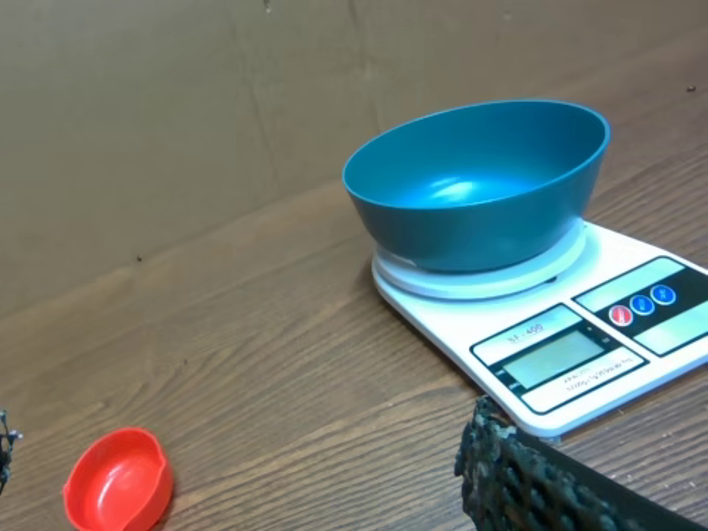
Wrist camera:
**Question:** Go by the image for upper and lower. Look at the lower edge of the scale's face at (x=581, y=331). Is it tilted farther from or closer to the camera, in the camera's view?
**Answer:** Closer to the camera.

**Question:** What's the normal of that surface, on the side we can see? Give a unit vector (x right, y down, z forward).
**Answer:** (-0.16, -0.77, -0.62)

